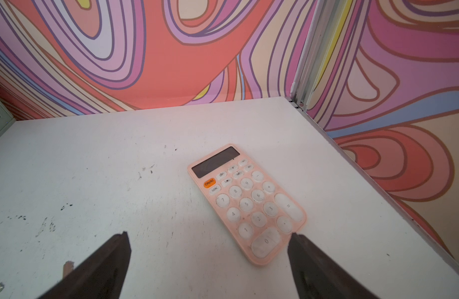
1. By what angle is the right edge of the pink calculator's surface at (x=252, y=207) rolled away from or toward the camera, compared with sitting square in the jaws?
Away by 1°.
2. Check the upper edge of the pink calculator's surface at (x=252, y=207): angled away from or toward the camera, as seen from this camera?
Away.
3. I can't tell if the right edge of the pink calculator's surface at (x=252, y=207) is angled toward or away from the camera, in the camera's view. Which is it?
Away.
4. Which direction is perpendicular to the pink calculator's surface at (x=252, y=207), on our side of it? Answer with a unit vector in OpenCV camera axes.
x=0.10, y=-0.72, z=-0.69
